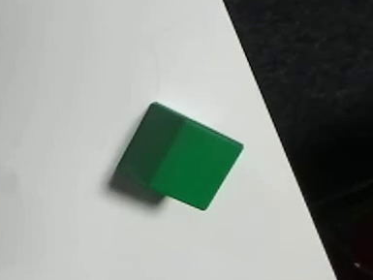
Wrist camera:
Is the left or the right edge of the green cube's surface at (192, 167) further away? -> Right.
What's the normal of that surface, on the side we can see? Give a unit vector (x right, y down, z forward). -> x=0.41, y=0.26, z=-0.88
